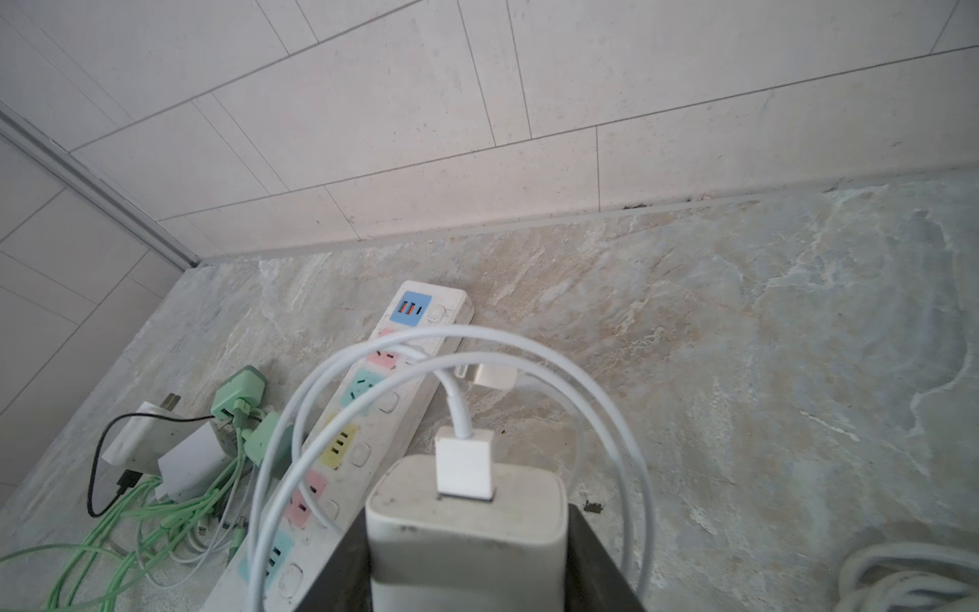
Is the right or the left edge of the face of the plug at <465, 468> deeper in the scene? Left.
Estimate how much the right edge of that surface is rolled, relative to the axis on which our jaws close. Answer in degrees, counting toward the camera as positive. 12
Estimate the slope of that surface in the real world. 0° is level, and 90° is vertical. 41°.
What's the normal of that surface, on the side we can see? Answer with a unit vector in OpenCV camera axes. x=-0.15, y=0.06, z=-0.99
